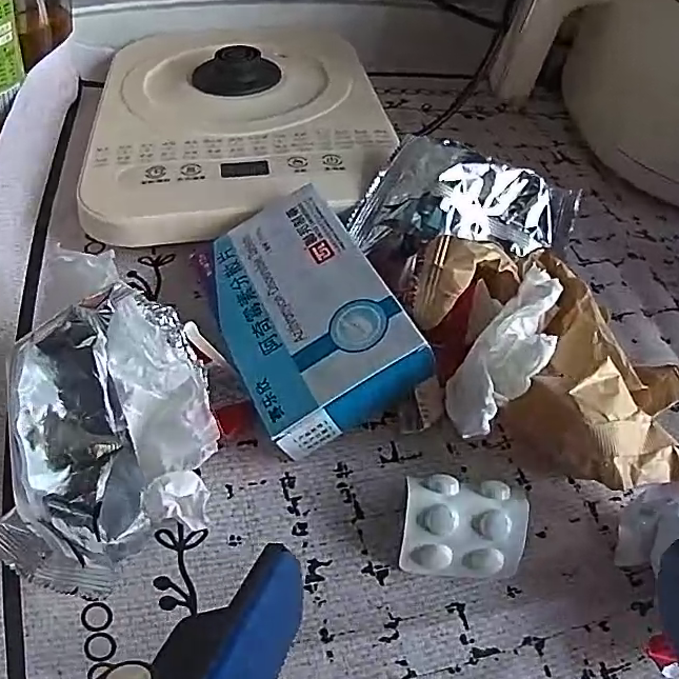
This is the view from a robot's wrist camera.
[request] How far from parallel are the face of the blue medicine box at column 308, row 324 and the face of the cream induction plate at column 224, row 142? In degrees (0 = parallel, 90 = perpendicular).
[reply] 24°
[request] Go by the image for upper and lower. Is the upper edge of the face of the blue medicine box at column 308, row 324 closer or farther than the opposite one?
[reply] farther
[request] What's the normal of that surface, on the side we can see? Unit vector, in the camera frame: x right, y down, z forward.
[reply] [-0.30, -0.51, -0.81]
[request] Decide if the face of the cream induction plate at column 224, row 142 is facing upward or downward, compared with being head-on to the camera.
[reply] up
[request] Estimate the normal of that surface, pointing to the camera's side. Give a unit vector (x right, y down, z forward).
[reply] [0.08, -0.67, -0.74]
